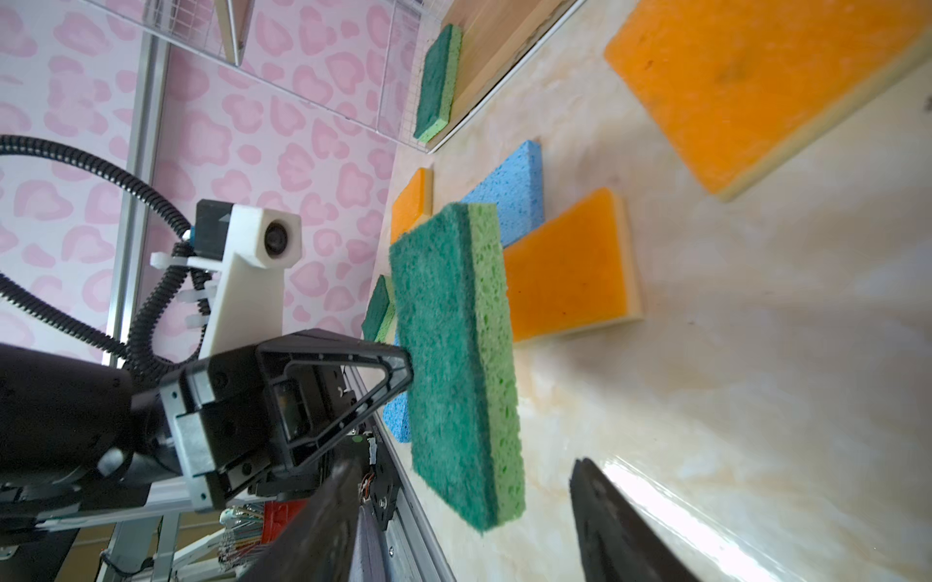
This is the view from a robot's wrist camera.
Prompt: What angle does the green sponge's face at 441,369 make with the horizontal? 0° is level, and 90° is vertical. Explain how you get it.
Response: Normal (right, down, forward): x=-0.82, y=0.05, z=-0.57
Up: x=-0.85, y=-0.15, z=-0.50
Result: 12°

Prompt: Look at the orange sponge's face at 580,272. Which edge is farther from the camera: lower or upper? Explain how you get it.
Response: Normal (right, down, forward): x=-0.84, y=-0.16, z=-0.52
Result: upper

